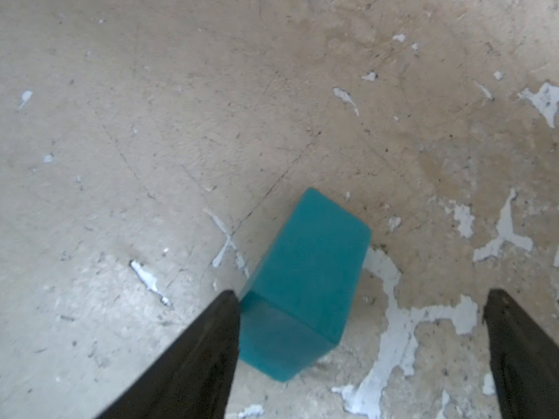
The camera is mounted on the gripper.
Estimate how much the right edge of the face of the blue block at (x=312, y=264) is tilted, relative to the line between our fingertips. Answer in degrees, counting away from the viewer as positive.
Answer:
28
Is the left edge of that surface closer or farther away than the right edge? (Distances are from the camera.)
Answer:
Closer.
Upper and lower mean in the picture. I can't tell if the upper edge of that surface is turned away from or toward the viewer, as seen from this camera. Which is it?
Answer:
Away.
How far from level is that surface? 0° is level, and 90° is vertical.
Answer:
39°.
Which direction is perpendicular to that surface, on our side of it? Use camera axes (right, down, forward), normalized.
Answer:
[0.29, -0.41, -0.86]
